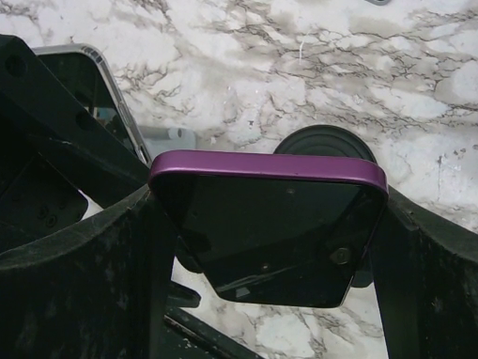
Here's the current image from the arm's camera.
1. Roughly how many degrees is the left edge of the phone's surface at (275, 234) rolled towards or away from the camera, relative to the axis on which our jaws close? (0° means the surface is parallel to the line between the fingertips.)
away by 3°
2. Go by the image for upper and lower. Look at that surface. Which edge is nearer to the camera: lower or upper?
upper
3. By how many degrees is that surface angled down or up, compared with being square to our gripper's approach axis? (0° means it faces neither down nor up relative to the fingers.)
up by 1°
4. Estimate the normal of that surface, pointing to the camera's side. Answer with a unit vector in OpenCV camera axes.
x=-0.13, y=0.82, z=-0.55
